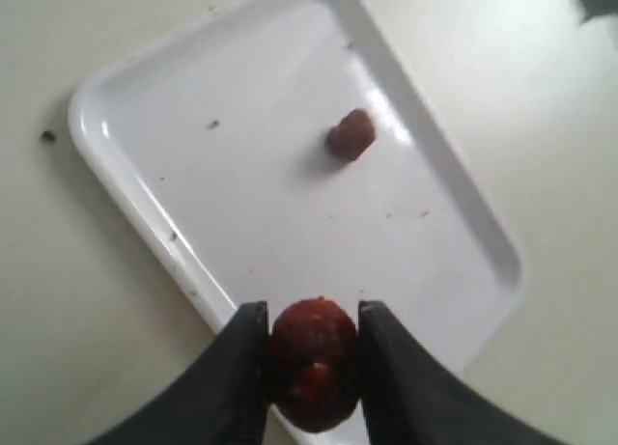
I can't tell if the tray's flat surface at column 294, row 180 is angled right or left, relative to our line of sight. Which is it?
Right
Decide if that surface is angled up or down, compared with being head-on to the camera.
Up
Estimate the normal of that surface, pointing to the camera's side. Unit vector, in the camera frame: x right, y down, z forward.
x=0.39, y=-0.13, z=-0.91
